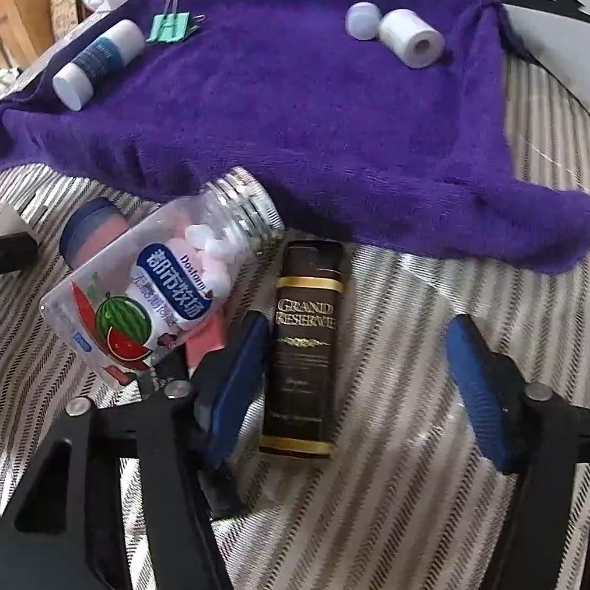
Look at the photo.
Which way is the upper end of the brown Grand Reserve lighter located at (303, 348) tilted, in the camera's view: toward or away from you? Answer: away
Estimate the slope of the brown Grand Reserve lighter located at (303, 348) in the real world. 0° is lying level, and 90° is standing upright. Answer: 0 deg
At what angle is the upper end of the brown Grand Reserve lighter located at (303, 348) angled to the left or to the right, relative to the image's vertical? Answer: right by 4 deg
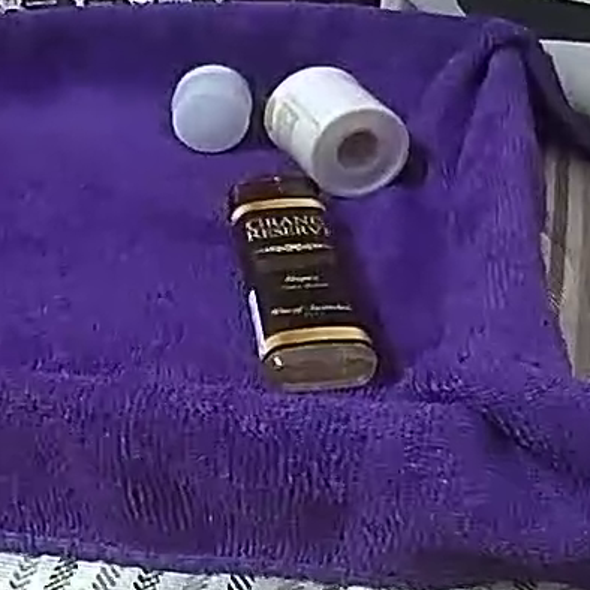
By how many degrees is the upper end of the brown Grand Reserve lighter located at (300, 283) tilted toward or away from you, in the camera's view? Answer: away by 55 deg
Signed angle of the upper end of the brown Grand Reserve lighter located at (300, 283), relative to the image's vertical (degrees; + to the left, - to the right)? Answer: 15
